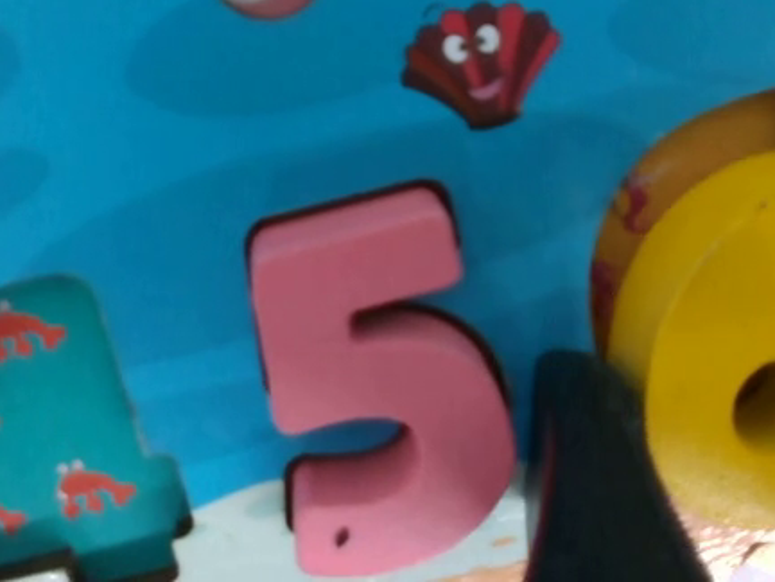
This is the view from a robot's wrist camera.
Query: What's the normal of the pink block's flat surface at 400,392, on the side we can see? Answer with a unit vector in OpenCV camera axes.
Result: (0.12, 0.35, -0.93)
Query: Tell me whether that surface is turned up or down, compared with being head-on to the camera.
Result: Down
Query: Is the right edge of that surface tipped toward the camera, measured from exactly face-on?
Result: No
